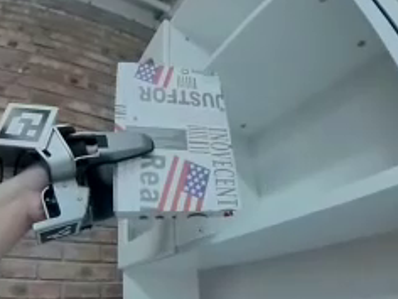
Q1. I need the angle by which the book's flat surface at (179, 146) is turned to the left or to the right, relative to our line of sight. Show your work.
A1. Normal (right, down, forward): (0.30, -0.49, -0.82)
Result: Right by 15 deg

